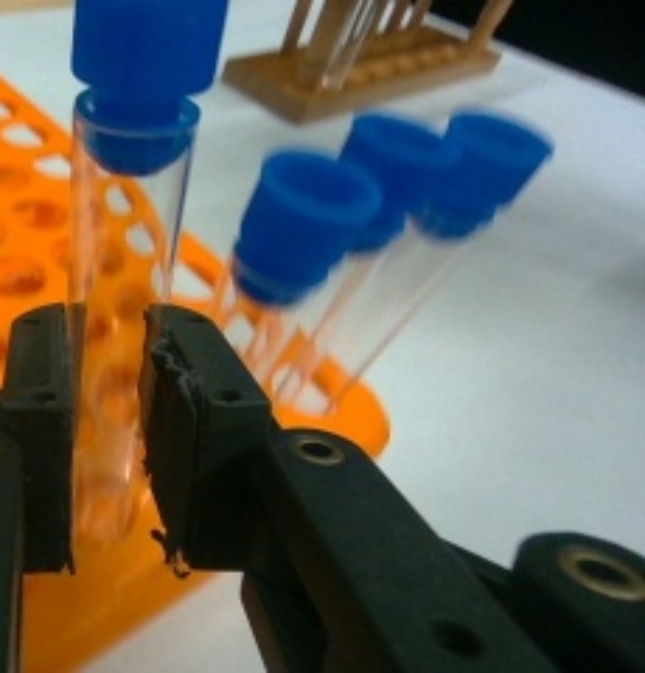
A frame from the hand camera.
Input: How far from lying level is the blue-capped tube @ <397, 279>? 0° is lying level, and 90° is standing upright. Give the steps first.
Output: Ends: lower <293, 407>; upper <523, 124>
Axis, upper to lower (right, down, forward): x=-0.44, y=0.63, z=0.64
Up: x=0.40, y=-0.68, z=-0.61
Result: 86 degrees.
